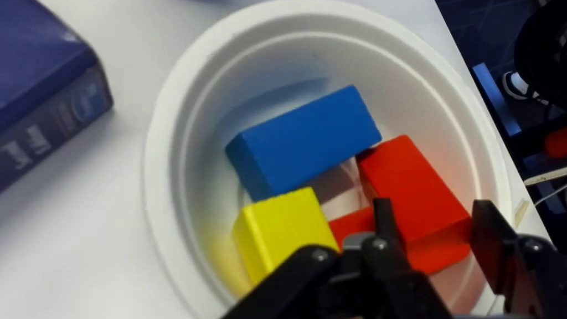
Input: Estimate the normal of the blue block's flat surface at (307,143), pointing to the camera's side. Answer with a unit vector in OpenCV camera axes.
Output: [0.28, -0.28, -0.92]
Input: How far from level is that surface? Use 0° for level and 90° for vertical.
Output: 2 degrees
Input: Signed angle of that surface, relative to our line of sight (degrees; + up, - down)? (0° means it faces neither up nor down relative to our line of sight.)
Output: 20
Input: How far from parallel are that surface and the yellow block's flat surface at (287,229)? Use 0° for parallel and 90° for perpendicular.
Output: 10 degrees
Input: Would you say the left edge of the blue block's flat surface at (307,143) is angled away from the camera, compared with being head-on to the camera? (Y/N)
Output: N
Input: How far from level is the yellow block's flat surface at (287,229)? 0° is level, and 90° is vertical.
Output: 10 degrees
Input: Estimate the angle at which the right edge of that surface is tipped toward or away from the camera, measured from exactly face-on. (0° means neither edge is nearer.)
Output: away by 15 degrees
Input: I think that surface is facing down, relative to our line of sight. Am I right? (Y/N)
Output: N
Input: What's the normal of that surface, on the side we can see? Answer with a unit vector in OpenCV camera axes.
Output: [0.24, -0.44, -0.86]
